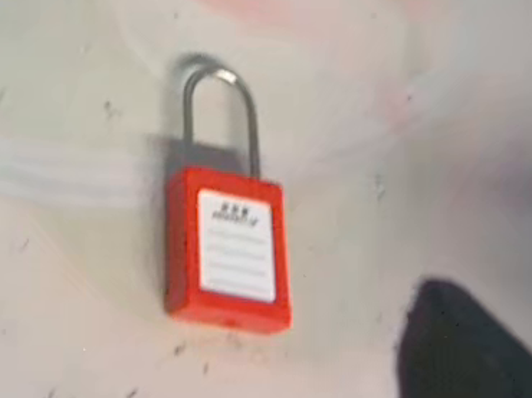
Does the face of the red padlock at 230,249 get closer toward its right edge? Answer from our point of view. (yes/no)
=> No
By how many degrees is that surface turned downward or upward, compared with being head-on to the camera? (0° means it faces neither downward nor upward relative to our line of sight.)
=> 13° up
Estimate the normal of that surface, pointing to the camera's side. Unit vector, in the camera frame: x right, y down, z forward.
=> x=0.43, y=-0.25, z=-0.87
